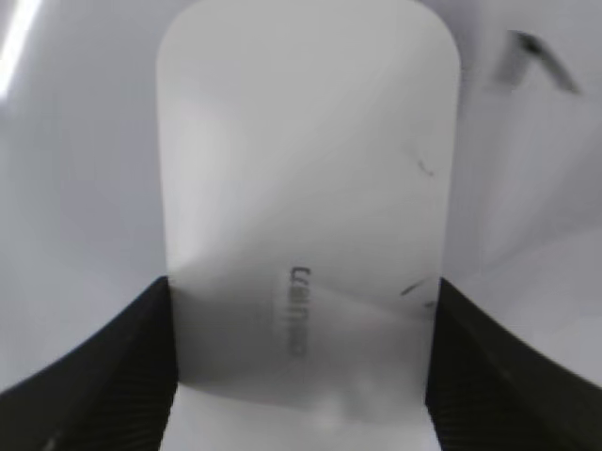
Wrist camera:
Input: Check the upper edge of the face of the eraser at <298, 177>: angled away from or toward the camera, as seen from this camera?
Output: toward
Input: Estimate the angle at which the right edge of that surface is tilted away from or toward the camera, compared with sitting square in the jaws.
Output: 7 degrees toward
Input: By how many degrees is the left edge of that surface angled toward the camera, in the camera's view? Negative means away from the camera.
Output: -6
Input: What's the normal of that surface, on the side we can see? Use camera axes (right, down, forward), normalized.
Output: (-0.09, 0.30, -0.95)
